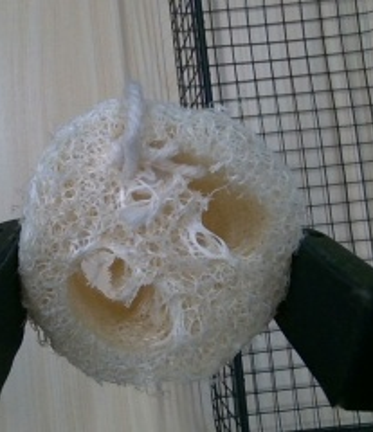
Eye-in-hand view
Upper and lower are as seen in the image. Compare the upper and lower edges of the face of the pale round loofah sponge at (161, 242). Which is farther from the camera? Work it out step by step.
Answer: Normal (right, down, forward): x=0.26, y=0.15, z=-0.95
Result: the lower edge
